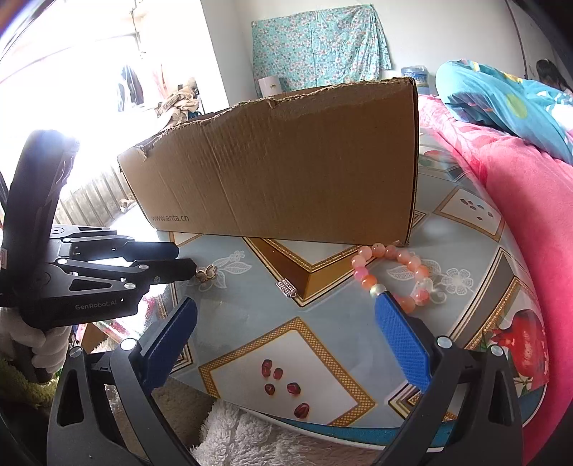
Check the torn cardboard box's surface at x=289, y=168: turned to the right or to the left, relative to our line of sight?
left
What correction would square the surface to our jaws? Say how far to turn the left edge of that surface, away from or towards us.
turn it 20° towards us
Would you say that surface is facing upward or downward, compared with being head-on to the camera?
down
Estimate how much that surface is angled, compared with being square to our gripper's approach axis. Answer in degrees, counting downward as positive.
29
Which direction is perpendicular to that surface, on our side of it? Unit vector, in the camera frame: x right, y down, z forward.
(-0.33, 0.63, -0.70)
